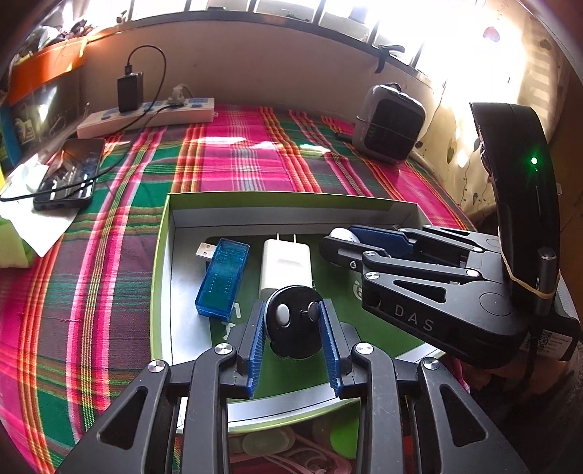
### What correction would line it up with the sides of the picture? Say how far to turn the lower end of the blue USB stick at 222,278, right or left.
Turn it 18° right

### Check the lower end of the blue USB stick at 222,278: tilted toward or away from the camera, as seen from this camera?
Toward the camera

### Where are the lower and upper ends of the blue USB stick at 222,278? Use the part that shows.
210,317 and 235,240

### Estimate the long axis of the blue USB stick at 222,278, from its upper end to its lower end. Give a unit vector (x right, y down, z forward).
[-0.11, 0.73, -0.67]

